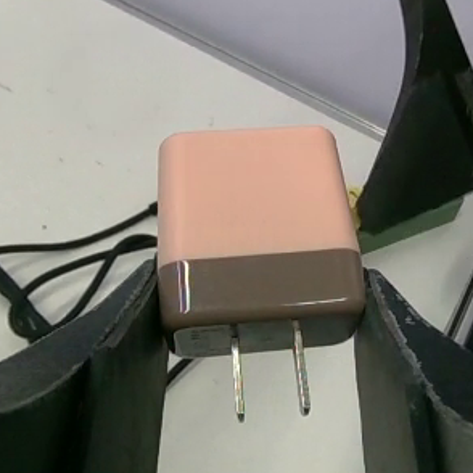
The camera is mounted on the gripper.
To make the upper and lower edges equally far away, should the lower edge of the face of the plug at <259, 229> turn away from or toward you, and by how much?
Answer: Turn it 25° away from me
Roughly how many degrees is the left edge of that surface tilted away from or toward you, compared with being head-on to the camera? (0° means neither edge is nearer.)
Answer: 0°
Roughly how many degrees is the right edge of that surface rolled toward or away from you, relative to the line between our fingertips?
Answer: 3° away
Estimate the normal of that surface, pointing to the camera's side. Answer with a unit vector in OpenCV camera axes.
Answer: (-0.03, -0.41, -0.91)
